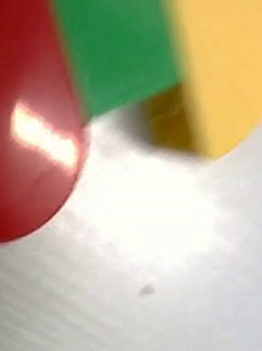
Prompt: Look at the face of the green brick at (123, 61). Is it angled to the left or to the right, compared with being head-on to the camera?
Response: To the right

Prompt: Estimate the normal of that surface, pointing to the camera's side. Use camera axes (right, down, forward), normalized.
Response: [0.28, 0.13, -0.95]

